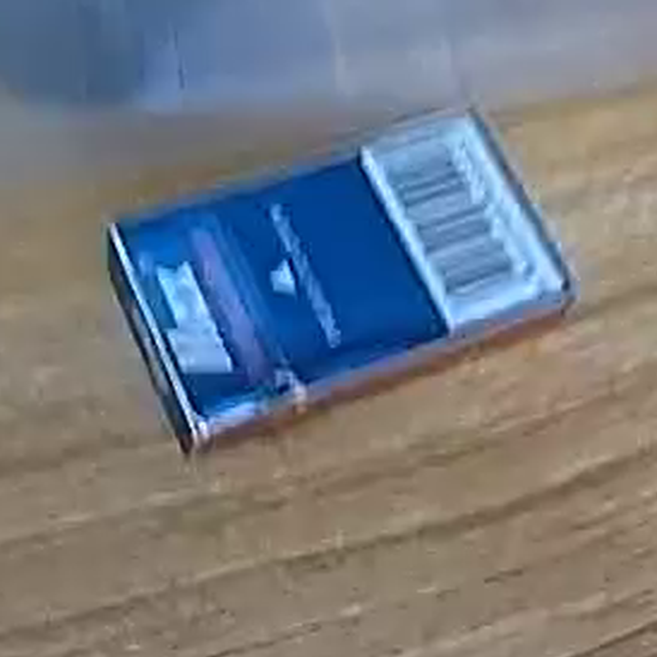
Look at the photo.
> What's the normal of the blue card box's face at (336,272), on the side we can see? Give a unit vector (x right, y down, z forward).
[0.15, -0.40, -0.90]
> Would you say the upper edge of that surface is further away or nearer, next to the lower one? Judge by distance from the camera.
further away
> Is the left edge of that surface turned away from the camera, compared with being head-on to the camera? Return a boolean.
false
